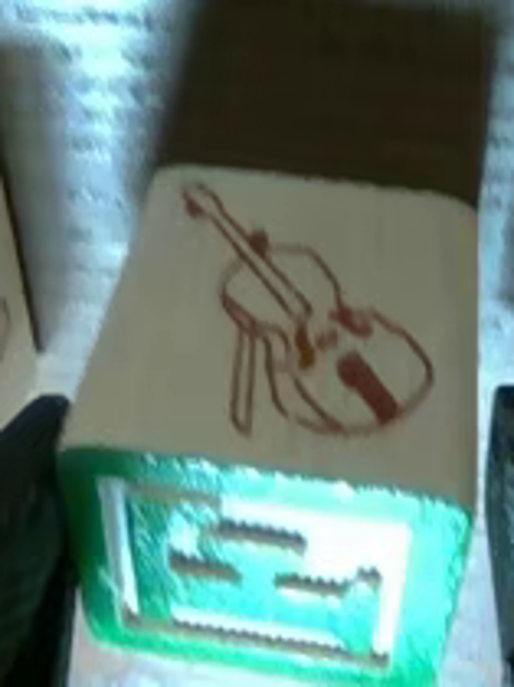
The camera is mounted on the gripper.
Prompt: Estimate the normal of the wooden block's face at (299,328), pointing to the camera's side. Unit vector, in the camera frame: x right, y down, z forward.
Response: (-0.01, -0.60, -0.80)

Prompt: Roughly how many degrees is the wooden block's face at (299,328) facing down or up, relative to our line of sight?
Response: 38 degrees up

